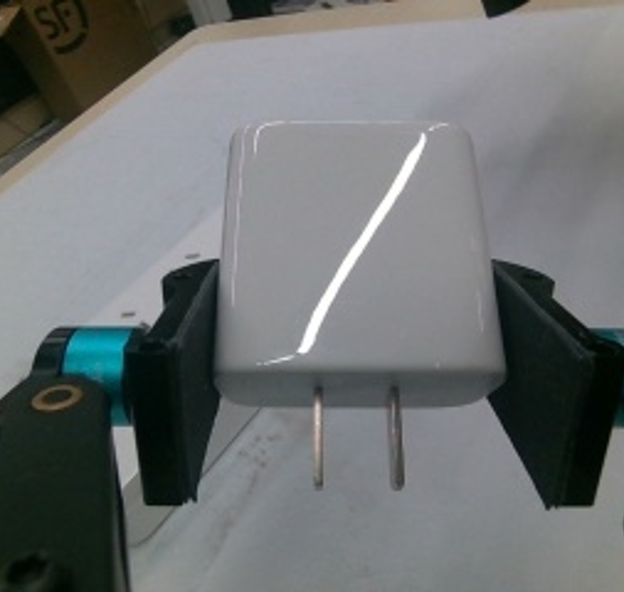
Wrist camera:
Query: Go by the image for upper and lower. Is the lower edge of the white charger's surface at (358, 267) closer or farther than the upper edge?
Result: closer
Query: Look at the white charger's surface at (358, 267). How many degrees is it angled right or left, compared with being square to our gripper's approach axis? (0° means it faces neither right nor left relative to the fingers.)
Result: 2 degrees left
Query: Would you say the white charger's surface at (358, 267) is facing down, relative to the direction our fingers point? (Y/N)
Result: N
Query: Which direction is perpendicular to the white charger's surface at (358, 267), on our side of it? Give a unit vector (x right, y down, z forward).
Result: x=-0.02, y=-0.43, z=-0.90
